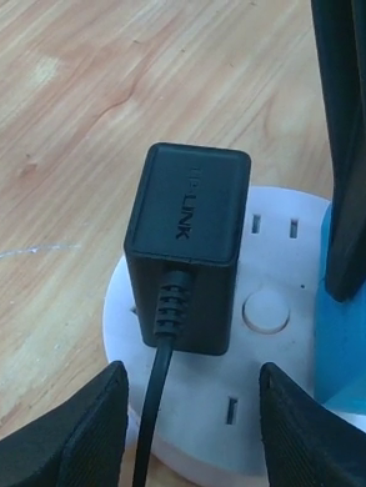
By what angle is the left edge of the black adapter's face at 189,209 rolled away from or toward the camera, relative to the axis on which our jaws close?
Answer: toward the camera by 1°
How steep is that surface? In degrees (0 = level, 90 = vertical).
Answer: 3°
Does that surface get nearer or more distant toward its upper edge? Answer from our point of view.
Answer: more distant
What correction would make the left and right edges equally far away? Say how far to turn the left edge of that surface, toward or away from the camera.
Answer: 0°
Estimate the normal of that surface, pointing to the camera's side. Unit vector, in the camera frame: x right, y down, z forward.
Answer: [-0.01, -0.54, -0.84]
